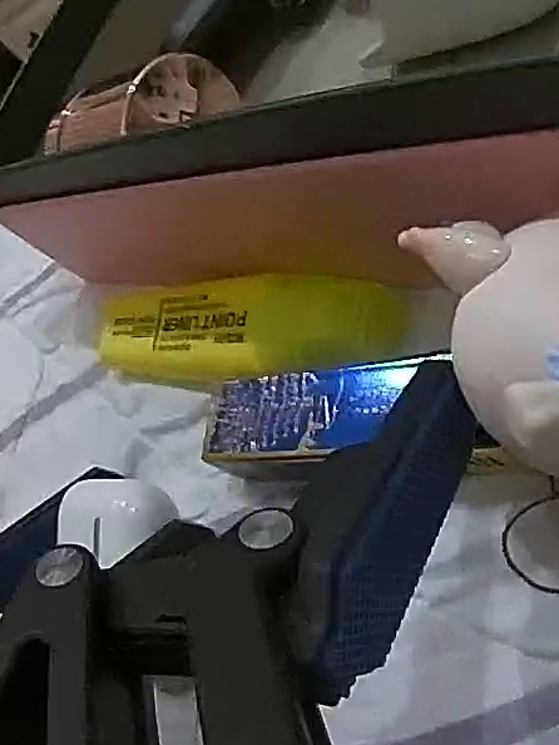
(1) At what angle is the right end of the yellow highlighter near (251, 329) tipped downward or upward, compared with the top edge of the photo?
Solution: 5 deg up
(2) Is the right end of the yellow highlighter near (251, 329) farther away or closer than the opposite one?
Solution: closer
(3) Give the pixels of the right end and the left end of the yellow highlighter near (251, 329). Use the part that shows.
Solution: (406, 313) and (98, 342)
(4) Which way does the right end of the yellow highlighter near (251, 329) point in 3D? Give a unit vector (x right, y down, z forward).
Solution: (0.72, -0.05, -0.69)
